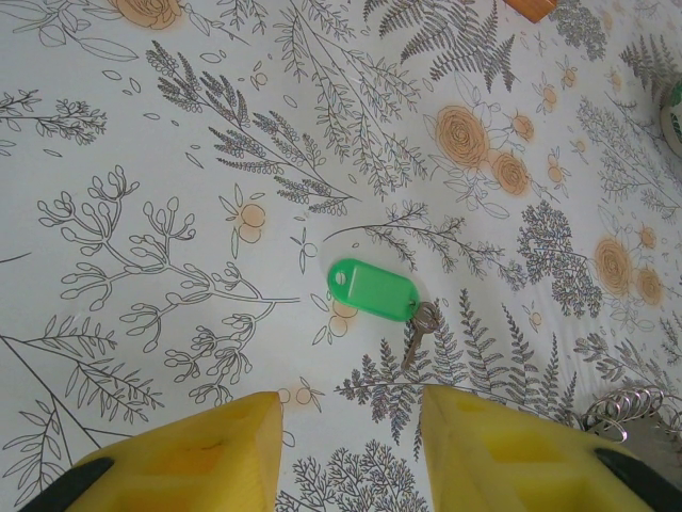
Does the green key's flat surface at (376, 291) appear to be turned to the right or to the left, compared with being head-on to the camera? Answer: Right
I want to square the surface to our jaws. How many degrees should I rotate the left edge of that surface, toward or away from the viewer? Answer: Turn it 23 deg away from the viewer
